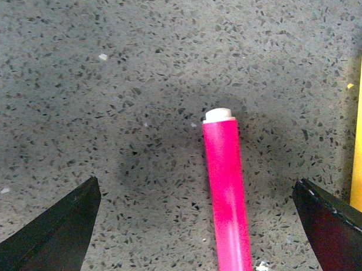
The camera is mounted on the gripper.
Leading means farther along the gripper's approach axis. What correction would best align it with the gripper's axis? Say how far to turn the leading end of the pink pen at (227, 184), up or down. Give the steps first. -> Ends: upper (219, 108); lower (235, 270)
Axis, lower to upper (right, down, forward): x=-0.11, y=-0.99, z=-0.05
Fingers: x=-0.02, y=-0.51, z=0.86
Result: Turn it down by 62 degrees.
